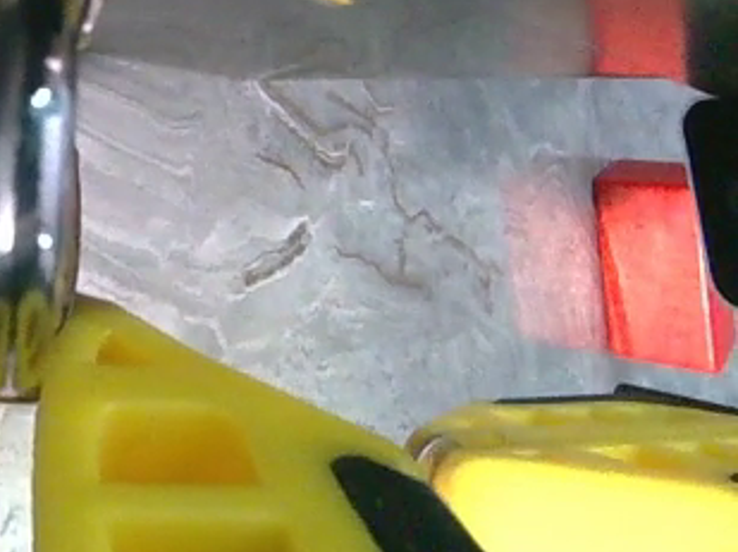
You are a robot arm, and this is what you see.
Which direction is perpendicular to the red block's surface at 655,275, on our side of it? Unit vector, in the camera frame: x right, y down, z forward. (-0.46, 0.31, -0.83)
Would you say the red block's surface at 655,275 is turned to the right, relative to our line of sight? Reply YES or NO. NO
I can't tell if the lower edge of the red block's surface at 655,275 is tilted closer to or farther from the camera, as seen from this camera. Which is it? farther from the camera
